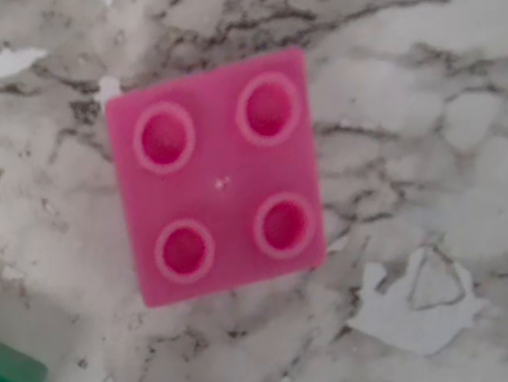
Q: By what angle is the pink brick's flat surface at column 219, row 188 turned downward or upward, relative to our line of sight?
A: Down by 3°.
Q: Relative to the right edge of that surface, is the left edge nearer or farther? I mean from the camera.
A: Nearer.
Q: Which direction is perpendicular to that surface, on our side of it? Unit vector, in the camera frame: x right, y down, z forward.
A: [0.22, 0.05, -0.97]
